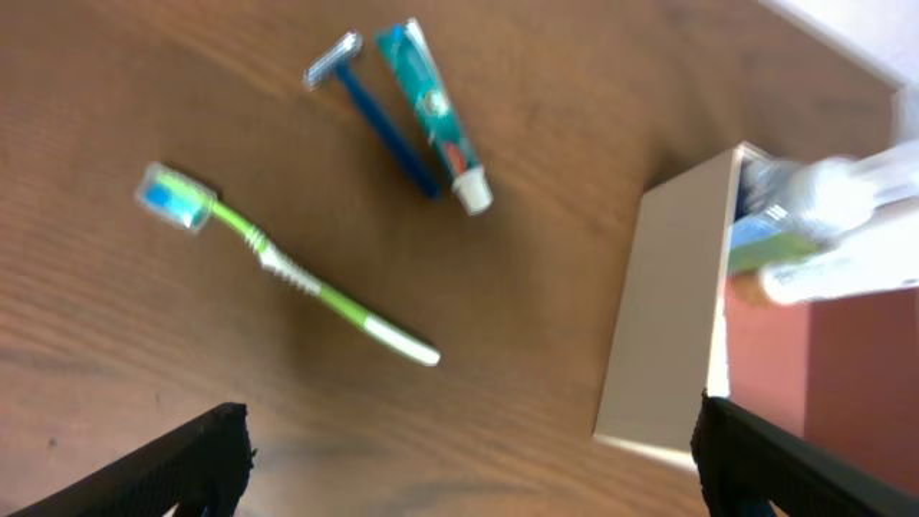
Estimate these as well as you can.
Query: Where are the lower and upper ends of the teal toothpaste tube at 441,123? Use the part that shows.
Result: 485,209 and 392,26
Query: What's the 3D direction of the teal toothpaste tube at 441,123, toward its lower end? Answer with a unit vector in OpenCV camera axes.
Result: [0.43, 0.89, -0.16]
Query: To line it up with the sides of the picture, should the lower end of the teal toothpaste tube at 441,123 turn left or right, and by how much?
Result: Turn it 27 degrees left.
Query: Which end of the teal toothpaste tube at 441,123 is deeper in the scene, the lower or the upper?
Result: The upper end.
